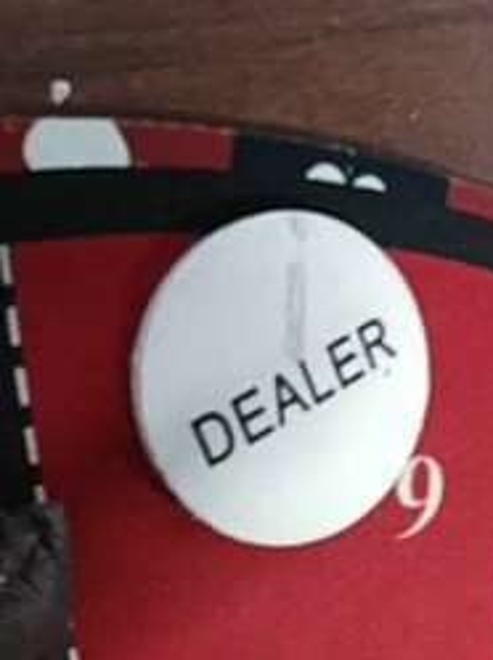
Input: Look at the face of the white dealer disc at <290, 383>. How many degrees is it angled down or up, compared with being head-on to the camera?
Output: 6 degrees down.
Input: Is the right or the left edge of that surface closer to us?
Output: The left edge.
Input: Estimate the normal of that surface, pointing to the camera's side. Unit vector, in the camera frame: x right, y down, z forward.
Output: x=0.51, y=0.04, z=-0.86
